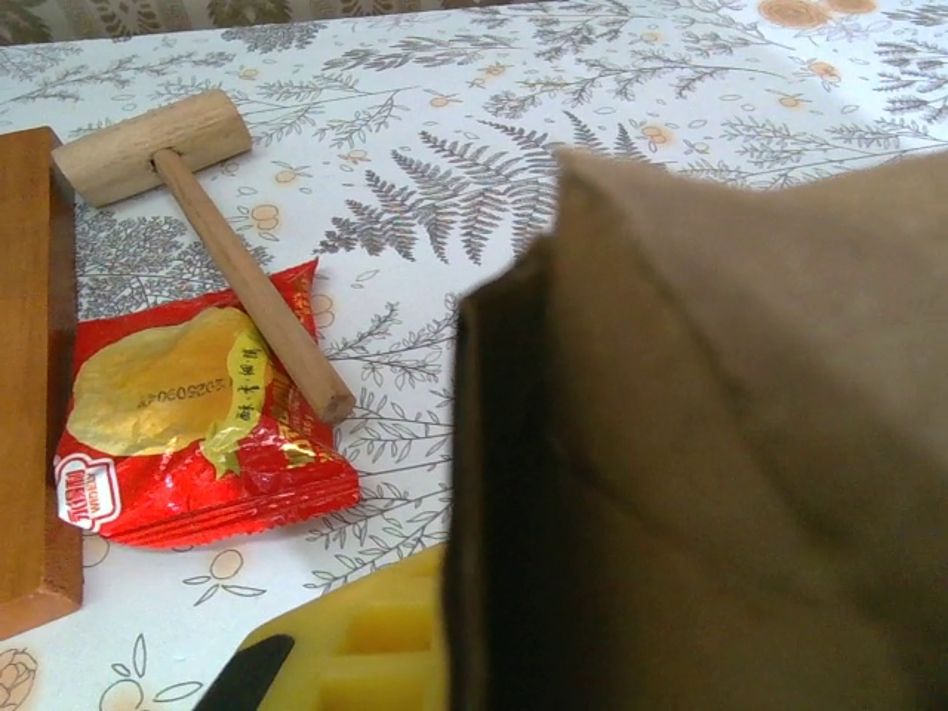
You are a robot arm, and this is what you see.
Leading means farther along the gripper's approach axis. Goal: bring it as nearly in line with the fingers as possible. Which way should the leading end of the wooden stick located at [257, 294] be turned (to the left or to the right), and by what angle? Turn it 39 deg right.
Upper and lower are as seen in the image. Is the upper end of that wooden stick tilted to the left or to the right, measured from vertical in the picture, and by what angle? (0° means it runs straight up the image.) 34 deg left.
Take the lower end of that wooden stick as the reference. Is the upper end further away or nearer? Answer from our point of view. Further away.
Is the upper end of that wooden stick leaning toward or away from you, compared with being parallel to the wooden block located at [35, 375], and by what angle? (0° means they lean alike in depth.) 2 deg away.
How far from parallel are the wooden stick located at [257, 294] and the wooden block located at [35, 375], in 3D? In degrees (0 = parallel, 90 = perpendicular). 12 deg.
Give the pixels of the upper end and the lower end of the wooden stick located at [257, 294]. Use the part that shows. [160, 150] and [343, 419]
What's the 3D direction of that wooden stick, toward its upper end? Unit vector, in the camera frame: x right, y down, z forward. x=-0.59, y=-0.64, z=0.50
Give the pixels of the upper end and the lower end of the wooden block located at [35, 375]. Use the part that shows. [36, 126] and [34, 630]
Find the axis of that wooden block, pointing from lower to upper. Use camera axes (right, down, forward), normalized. x=-0.41, y=-0.74, z=0.54
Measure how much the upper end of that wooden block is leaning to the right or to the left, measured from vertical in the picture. 0 deg.
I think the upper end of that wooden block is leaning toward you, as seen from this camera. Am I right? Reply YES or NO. NO
